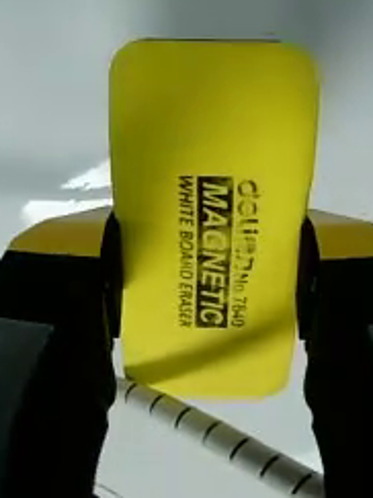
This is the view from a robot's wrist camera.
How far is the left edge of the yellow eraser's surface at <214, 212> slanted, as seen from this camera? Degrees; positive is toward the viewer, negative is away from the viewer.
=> 0
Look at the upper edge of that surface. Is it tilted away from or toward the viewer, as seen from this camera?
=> Toward.
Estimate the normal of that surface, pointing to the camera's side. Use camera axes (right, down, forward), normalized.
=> [-0.06, 0.43, -0.90]
